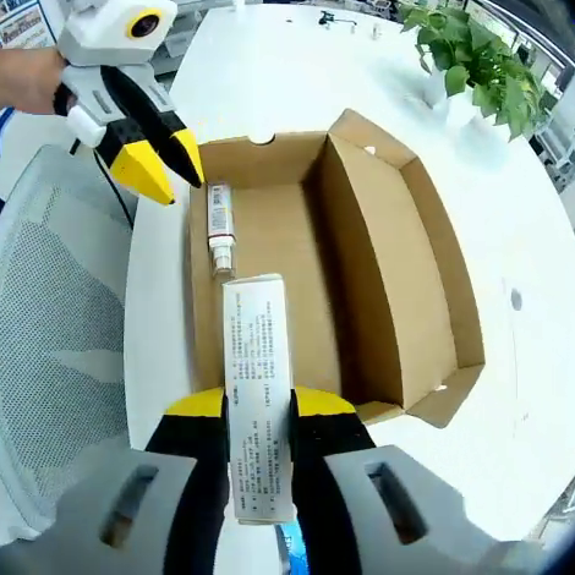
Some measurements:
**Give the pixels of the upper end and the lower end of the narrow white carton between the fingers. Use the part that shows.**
[254, 275] and [261, 523]

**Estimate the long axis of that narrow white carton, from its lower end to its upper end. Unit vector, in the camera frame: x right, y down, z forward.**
[-0.06, -0.95, 0.30]

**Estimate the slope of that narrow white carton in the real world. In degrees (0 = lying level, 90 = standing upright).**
1 deg.

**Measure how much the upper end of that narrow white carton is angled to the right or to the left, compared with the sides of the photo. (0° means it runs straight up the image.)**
Left by 2 deg.

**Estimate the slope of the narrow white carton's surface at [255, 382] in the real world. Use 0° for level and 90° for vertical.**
5 deg.

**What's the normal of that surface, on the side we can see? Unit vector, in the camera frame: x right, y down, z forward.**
[-0.01, -0.31, -0.95]

